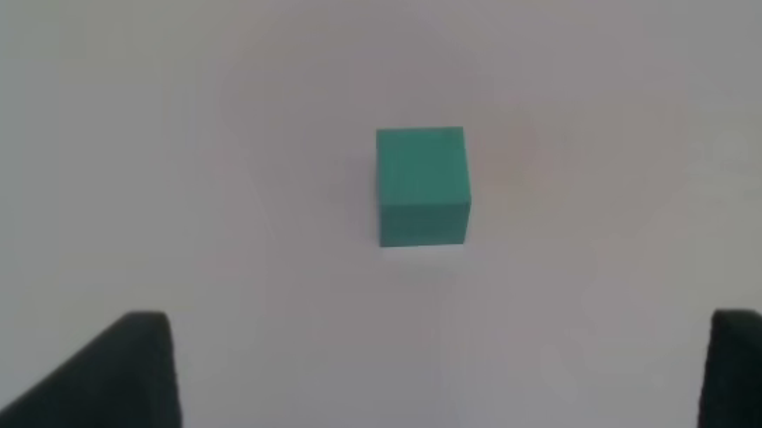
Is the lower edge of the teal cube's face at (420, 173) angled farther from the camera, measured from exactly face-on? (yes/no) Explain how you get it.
Normal (right, down, forward): (-0.03, -0.49, -0.87)
Result: No

